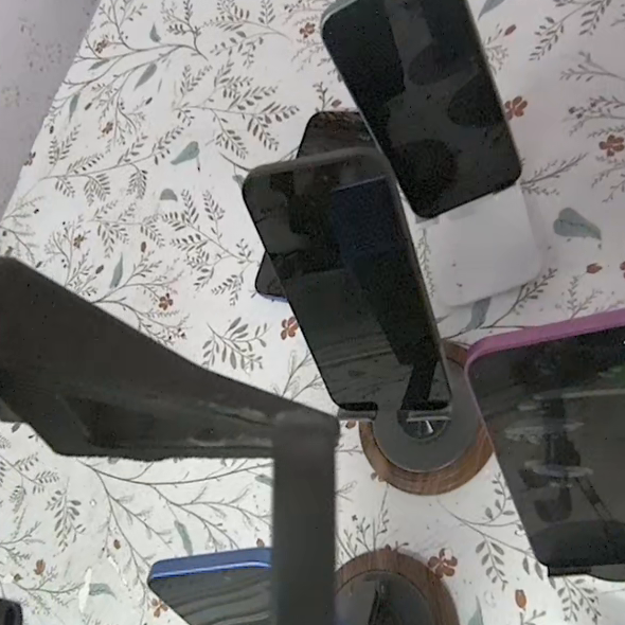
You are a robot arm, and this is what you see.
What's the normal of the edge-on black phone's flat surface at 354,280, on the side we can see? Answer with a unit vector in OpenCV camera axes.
[-0.23, 0.67, -0.71]
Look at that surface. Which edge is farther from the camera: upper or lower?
Lower.
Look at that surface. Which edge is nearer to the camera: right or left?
Right.
